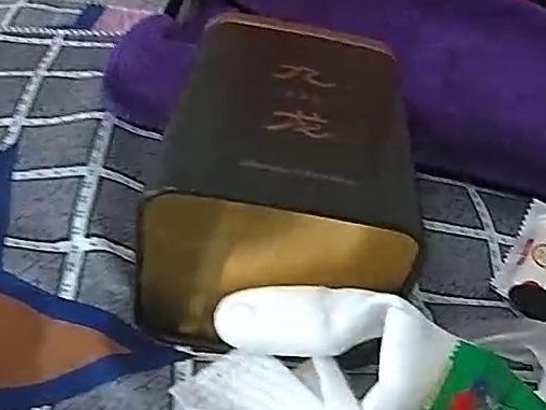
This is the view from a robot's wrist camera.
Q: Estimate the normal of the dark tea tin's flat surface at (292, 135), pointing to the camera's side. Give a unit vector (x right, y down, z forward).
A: x=0.16, y=-0.75, z=-0.64
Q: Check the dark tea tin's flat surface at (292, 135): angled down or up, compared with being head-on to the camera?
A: Up
